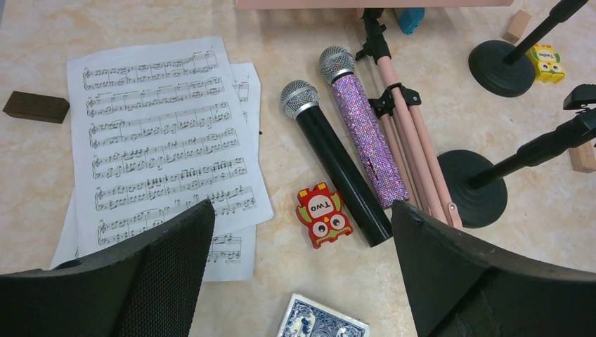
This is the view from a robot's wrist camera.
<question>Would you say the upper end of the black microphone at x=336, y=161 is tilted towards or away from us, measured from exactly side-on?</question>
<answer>Away.</answer>
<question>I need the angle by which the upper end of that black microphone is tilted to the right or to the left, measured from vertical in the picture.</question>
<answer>Left by 31 degrees.</answer>
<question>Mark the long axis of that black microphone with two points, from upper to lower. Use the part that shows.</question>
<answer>x=289, y=83 and x=384, y=241</answer>
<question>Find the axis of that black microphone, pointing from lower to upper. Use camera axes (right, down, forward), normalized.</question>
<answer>x=-0.48, y=-0.85, z=0.23</answer>
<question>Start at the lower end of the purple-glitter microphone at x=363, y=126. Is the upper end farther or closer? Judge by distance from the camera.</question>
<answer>Farther.</answer>
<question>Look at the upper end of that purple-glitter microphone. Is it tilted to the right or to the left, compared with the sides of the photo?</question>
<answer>Left.</answer>
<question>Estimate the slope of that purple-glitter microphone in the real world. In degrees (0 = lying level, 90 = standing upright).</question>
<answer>2 degrees.</answer>
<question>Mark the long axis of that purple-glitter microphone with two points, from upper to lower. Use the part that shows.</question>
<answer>x=330, y=46 and x=395, y=205</answer>
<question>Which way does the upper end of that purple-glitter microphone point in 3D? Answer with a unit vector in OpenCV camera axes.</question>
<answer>x=-0.29, y=-0.91, z=0.30</answer>
